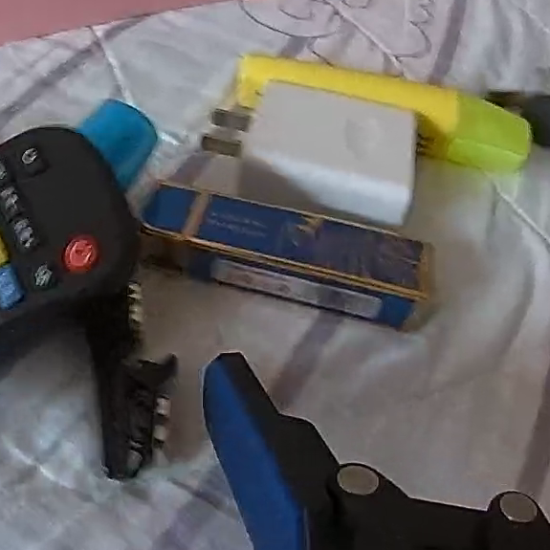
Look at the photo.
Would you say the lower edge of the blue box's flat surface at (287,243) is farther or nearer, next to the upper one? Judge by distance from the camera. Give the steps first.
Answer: Normal (right, down, forward): x=0.15, y=-0.60, z=-0.78
Result: nearer
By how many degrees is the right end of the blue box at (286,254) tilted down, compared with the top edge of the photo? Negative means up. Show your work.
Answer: Ends: right (429,293); left (142,216)
Result: 15
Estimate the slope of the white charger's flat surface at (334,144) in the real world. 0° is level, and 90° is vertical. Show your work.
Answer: Normal (right, down, forward): x=0.12, y=-0.57, z=-0.82
Up: x=0.14, y=-0.59, z=-0.80
Result: 2°
